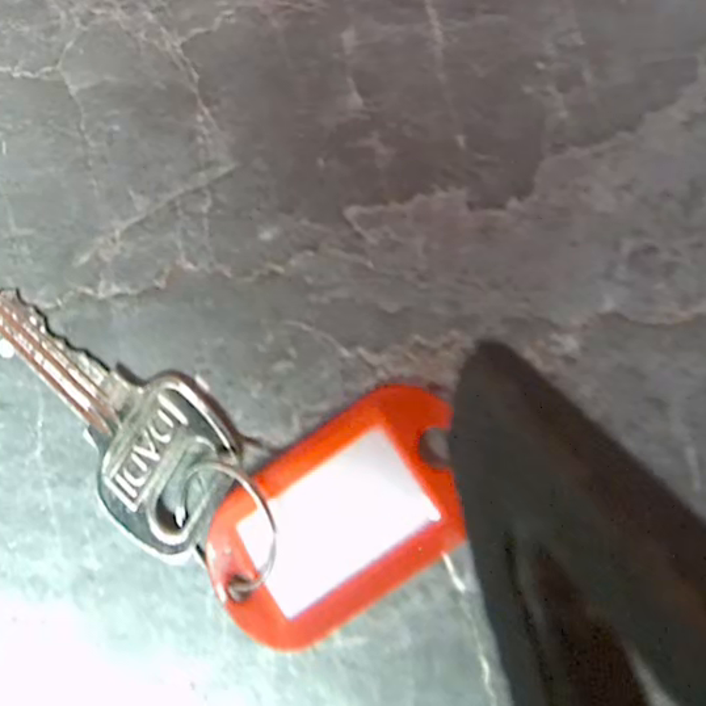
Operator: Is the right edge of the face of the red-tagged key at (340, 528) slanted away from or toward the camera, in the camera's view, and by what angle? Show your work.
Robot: Normal (right, down, forward): (-0.03, 0.11, -0.99)
Result: 4 degrees toward.
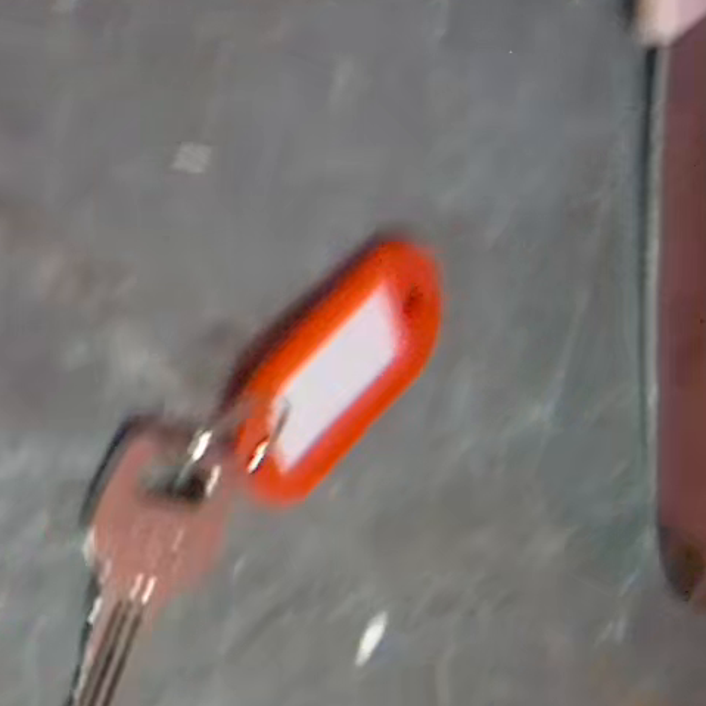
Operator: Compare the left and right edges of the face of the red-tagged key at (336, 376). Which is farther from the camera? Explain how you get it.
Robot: Normal (right, down, forward): (0.87, 0.18, -0.46)
Result: Right.
